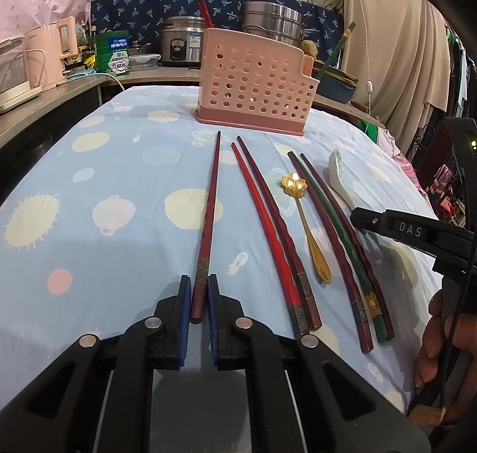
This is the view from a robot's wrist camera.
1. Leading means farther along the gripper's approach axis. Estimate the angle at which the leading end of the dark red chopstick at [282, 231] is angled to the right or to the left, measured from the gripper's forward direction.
5° to the left
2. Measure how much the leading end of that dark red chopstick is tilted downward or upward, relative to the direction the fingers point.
33° upward
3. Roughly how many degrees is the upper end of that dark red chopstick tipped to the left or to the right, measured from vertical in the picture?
22° to the left
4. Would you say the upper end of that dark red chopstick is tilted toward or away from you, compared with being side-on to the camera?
away from me
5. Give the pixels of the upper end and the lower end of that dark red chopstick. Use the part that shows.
[237, 136] and [316, 329]
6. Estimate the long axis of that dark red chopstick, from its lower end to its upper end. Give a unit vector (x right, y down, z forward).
x=-0.20, y=-0.75, z=0.63
